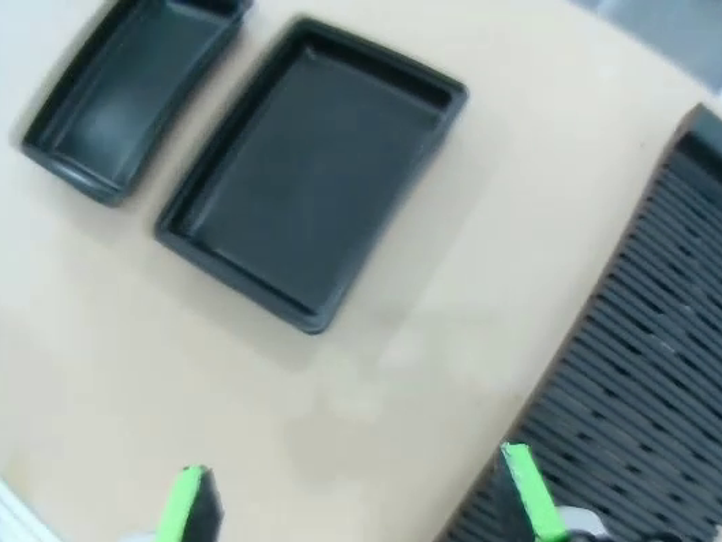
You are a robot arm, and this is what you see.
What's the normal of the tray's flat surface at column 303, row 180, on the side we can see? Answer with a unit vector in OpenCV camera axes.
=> (-0.08, -0.18, -0.98)
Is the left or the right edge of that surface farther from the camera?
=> The left edge.
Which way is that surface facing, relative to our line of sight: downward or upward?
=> Upward.
